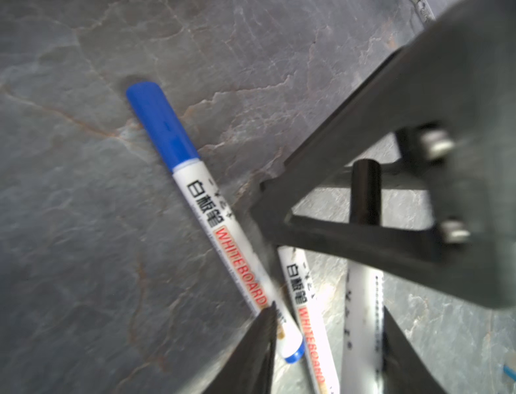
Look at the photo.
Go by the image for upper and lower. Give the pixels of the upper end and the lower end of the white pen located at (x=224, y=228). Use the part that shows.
(x=136, y=83) and (x=302, y=356)
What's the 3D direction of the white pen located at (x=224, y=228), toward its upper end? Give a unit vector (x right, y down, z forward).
x=-0.50, y=-0.86, z=-0.03
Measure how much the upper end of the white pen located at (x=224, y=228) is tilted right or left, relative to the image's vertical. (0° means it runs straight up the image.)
31 degrees left
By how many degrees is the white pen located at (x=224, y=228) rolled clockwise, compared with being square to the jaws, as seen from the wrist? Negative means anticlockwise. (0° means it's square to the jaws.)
-30
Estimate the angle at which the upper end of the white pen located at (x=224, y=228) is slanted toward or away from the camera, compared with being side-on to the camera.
6 degrees toward
